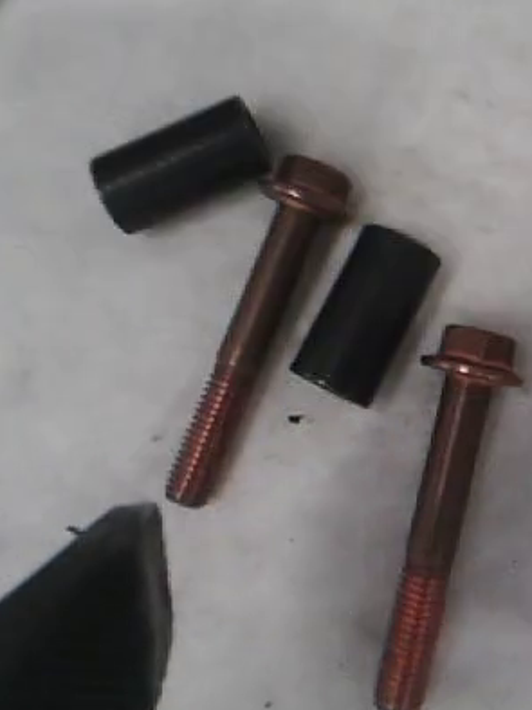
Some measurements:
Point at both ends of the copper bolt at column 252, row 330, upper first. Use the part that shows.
column 320, row 161 and column 181, row 504
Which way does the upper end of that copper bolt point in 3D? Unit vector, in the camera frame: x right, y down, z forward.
[0.37, -0.93, 0.00]
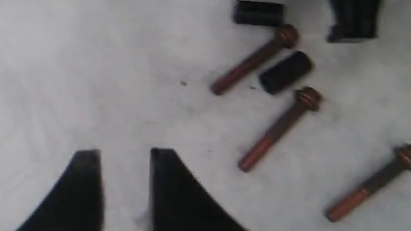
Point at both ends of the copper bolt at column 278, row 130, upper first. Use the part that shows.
column 316, row 90 and column 241, row 169
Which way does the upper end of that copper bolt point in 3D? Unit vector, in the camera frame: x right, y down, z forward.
[0.68, -0.70, 0.21]
